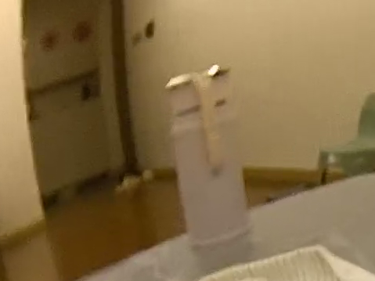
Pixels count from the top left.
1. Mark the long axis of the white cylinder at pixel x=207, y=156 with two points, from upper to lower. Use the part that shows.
x=198, y=71 and x=221, y=242
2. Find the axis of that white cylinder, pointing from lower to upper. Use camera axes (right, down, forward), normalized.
(-0.20, -0.98, -0.06)
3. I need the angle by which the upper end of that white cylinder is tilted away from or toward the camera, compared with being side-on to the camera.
Toward the camera by 5 deg
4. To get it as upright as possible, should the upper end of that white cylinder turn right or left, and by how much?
0 deg
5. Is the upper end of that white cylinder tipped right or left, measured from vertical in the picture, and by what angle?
Left by 8 deg
